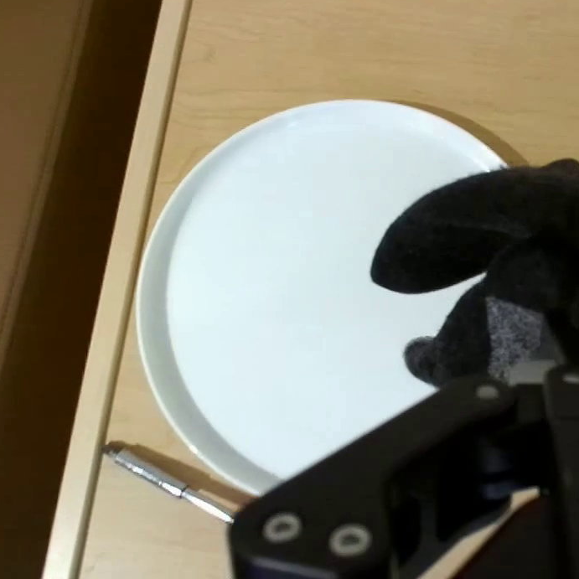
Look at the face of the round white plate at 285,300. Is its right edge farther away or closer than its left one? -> closer
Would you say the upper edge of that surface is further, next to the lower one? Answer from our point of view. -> yes
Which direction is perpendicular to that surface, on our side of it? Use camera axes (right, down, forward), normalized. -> [-0.22, -0.16, -0.96]
